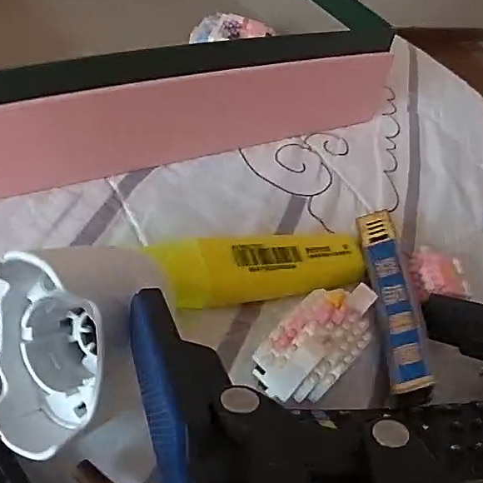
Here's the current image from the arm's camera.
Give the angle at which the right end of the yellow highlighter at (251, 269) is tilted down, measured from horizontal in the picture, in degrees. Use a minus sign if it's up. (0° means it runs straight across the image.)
-5
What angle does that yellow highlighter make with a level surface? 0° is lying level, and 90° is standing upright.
4 degrees
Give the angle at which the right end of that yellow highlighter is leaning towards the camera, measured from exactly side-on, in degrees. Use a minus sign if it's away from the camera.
-30
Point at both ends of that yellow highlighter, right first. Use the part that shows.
(363, 257) and (138, 278)
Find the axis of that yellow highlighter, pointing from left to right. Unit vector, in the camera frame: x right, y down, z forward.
x=0.88, y=-0.05, z=0.47
